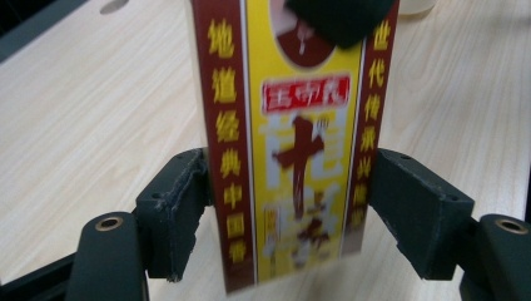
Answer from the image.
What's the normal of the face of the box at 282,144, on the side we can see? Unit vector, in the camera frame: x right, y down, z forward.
x=0.28, y=0.37, z=-0.89
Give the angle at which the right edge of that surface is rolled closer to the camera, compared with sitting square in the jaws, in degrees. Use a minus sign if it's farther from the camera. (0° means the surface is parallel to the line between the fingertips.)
-16
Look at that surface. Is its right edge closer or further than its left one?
further
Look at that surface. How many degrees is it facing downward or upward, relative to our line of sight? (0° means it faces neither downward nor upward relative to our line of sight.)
22 deg down
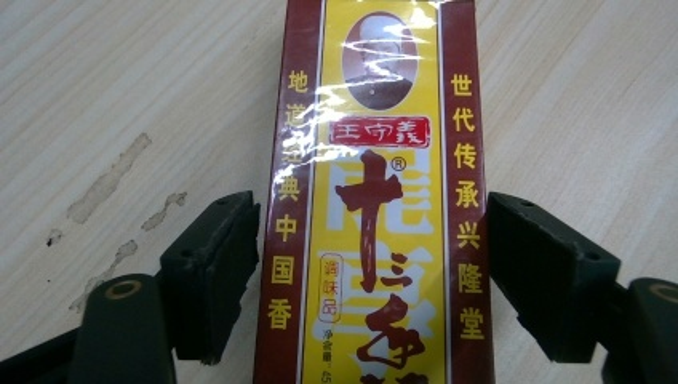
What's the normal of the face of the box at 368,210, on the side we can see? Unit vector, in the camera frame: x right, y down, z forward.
x=-0.04, y=-0.22, z=-0.97
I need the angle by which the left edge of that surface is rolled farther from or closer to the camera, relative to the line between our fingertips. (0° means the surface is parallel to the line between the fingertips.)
2 deg farther
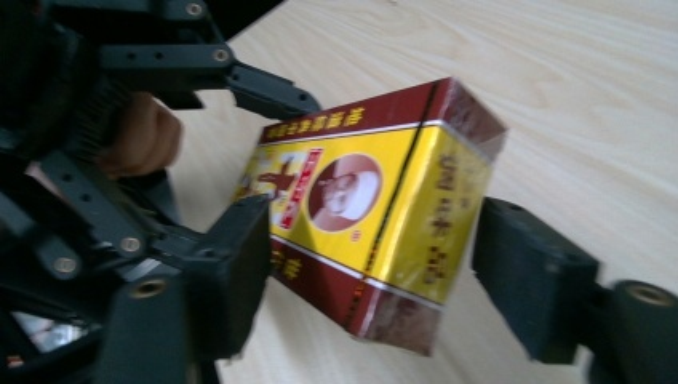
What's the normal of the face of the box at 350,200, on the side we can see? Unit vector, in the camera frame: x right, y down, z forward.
x=-0.75, y=-0.38, z=-0.54
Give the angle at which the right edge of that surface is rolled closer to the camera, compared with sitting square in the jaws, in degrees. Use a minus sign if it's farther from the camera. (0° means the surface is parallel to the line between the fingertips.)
49
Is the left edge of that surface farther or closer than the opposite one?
farther
